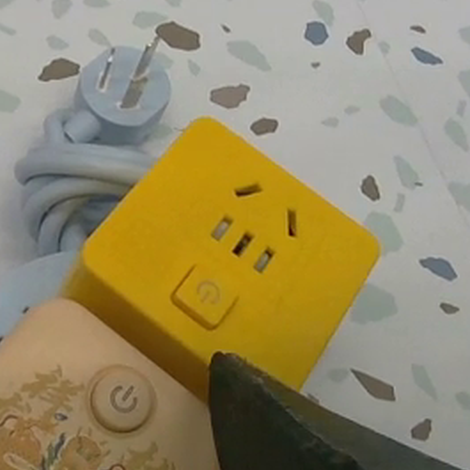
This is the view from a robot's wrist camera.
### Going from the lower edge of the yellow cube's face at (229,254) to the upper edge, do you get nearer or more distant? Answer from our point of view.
more distant

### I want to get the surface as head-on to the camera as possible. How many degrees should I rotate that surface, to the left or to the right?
turn it left by 24°

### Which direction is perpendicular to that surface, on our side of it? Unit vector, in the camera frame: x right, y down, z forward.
(0.37, -0.45, -0.81)

